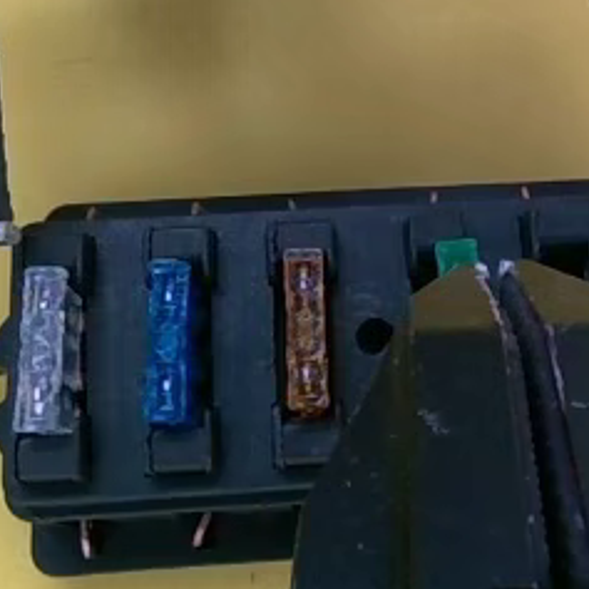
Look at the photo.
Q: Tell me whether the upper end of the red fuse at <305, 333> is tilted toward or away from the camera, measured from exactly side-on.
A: Away from the camera
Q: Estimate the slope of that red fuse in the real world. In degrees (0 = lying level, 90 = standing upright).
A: 0°
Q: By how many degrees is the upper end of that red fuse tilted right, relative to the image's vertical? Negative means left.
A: -2
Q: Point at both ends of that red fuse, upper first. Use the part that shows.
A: <303, 249> and <309, 419>
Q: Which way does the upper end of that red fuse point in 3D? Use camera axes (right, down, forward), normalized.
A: [-0.04, -0.97, 0.23]
